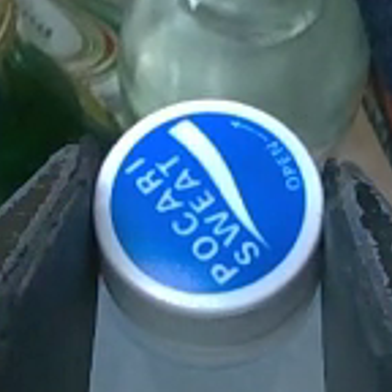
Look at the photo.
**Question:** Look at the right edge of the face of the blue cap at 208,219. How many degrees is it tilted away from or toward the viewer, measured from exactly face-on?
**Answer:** toward by 2°

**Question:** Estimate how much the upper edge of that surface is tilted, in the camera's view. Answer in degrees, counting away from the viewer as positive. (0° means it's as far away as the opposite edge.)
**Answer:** 22

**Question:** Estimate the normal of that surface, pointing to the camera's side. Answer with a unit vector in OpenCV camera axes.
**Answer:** [-0.04, -0.39, -0.92]

